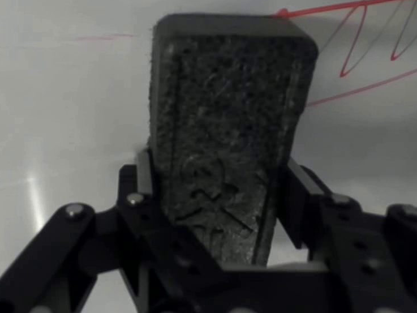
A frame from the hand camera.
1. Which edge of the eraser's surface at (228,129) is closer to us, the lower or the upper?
the upper edge
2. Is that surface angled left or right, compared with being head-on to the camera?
right
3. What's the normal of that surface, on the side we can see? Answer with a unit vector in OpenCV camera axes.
[0.22, 0.43, -0.88]
